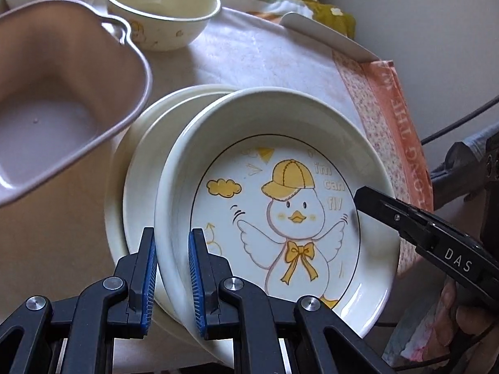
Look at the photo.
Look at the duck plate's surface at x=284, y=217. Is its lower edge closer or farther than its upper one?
closer
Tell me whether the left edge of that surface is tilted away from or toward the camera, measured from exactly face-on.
toward
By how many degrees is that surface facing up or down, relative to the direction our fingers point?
up by 36°
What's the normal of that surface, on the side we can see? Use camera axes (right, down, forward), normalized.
(0.38, -0.30, -0.87)
